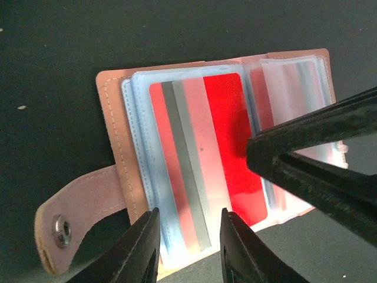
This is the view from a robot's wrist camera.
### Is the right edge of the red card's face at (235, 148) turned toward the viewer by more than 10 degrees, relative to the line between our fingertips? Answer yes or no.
no

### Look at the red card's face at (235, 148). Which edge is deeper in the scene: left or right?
right

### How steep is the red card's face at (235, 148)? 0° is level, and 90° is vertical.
1 degree

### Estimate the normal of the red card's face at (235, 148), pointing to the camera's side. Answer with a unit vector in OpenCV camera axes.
(0.38, -0.03, -0.93)

